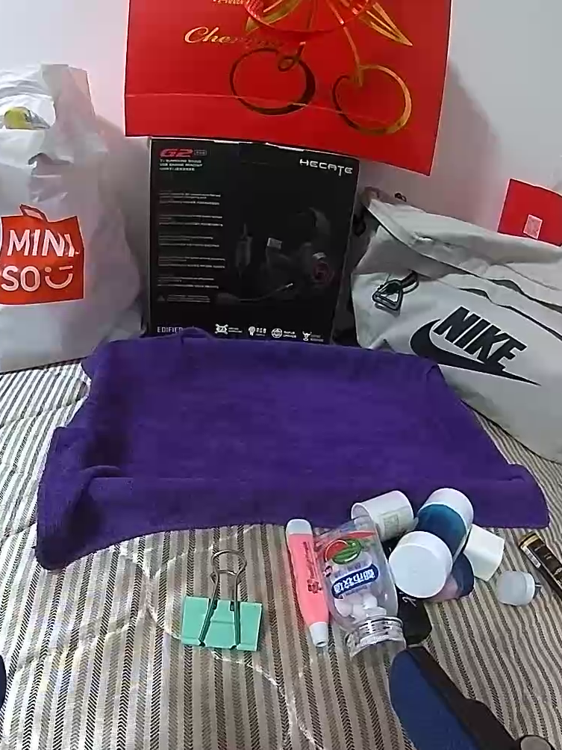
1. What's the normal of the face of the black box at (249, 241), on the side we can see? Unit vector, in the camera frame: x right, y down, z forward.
[0.15, 0.48, -0.87]
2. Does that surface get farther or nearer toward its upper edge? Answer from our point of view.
Nearer.
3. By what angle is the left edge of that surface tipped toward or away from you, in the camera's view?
6 degrees toward.
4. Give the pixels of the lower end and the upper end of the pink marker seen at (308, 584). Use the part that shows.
(320, 649) and (295, 519)
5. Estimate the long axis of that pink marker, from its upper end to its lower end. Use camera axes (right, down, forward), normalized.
[0.16, 0.51, -0.84]
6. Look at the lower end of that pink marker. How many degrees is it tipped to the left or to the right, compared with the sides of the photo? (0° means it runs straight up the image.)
11 degrees right.
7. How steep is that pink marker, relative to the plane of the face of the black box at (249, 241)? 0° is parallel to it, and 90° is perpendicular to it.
88 degrees.
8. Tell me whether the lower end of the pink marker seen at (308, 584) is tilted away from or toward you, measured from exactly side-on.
Toward.
